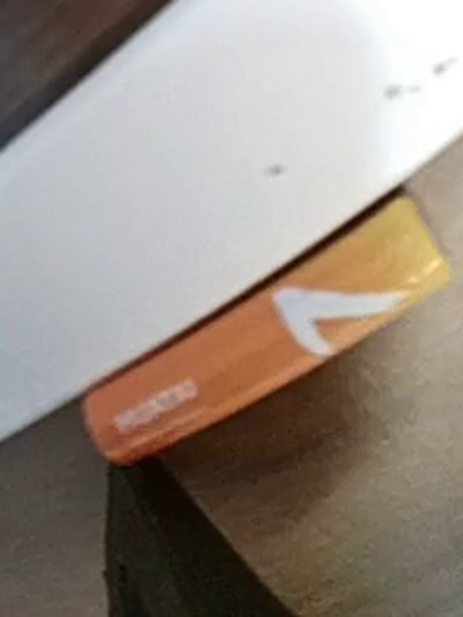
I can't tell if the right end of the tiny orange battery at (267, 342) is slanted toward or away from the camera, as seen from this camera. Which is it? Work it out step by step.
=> Ends: right (432, 231); left (95, 440)
Axis, left to right (right, down, forward): [0.81, -0.51, -0.28]
Result: Toward the camera
